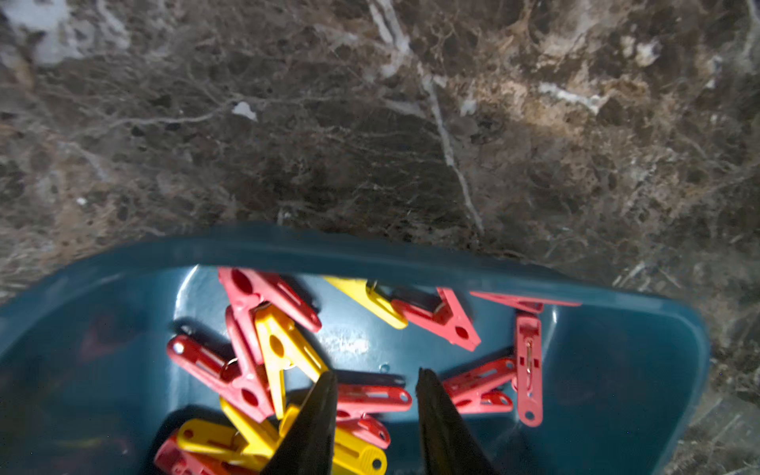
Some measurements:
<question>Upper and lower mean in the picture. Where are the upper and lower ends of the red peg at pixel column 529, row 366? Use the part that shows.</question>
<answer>column 527, row 313 and column 531, row 426</answer>
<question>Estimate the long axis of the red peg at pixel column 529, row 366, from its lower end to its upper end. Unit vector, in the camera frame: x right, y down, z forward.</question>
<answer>x=0.02, y=-1.00, z=0.08</answer>
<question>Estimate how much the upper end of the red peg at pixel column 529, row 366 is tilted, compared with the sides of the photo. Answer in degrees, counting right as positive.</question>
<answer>-2</answer>
